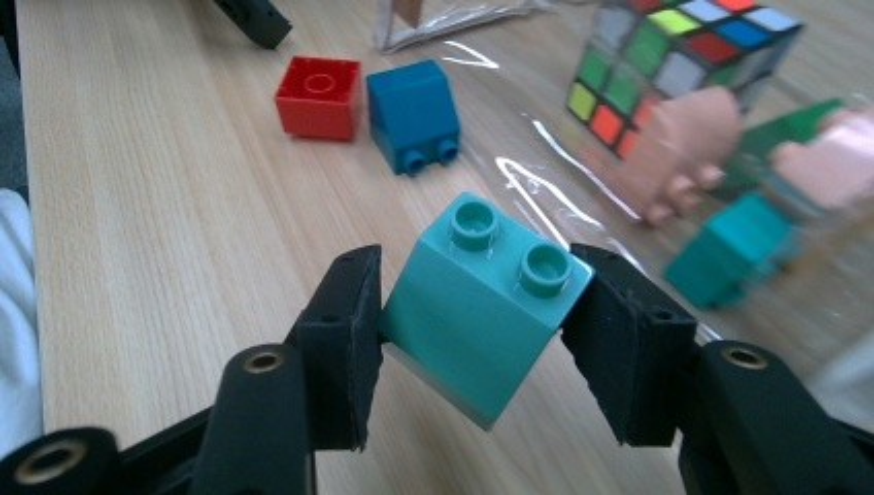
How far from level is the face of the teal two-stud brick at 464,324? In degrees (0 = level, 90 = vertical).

49°

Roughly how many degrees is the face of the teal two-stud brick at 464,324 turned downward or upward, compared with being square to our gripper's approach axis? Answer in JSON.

{"direction": "up", "degrees": 14}

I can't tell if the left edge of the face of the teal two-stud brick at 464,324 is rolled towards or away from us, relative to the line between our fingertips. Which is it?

away

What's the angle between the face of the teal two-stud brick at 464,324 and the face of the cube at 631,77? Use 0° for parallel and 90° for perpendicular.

43°

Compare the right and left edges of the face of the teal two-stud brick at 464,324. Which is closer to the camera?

the right edge

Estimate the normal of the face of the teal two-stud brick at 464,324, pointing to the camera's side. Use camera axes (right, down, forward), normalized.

(-0.50, 0.06, -0.87)

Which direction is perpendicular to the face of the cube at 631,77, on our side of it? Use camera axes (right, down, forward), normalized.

(-0.86, 0.40, -0.32)

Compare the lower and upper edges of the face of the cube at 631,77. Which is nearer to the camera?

the upper edge

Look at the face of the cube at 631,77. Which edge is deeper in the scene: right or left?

the left edge

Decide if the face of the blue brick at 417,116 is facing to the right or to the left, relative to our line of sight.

right

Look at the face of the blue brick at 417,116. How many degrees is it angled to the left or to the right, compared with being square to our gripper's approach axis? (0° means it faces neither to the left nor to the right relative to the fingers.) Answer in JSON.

{"direction": "right", "degrees": 18}

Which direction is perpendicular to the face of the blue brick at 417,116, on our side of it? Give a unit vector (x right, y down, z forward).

(0.32, 0.12, -0.94)

